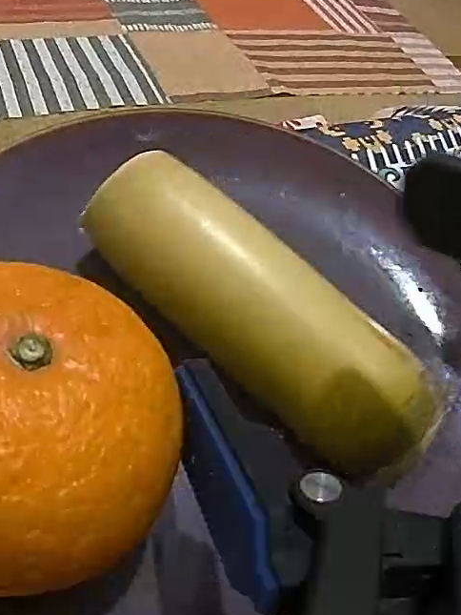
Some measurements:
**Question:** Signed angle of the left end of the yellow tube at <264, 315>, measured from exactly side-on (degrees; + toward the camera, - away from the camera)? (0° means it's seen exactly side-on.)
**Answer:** -7

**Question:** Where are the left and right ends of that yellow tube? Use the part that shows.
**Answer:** <107, 178> and <412, 457>

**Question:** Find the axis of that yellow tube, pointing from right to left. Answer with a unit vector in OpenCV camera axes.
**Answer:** x=-0.73, y=-0.66, z=0.16

